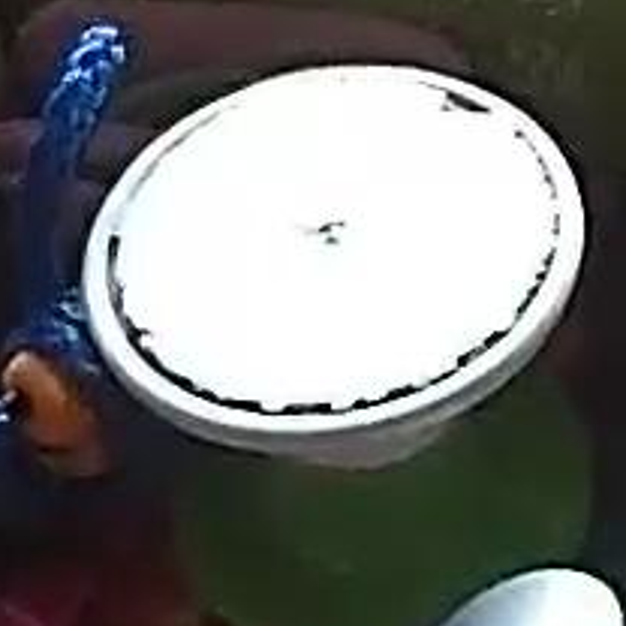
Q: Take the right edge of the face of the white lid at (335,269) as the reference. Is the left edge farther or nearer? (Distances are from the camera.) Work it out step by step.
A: Normal (right, down, forward): x=-0.17, y=-0.64, z=-0.75
Result: farther
